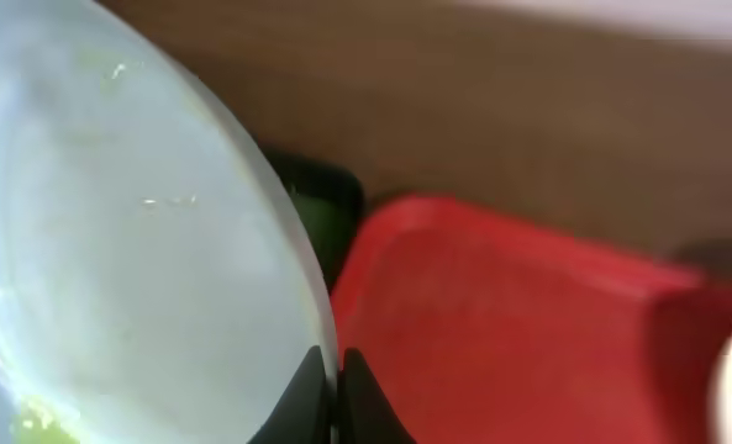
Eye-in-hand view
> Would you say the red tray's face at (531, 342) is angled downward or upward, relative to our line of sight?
up
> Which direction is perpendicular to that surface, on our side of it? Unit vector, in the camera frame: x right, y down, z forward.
x=0.01, y=-0.46, z=-0.89
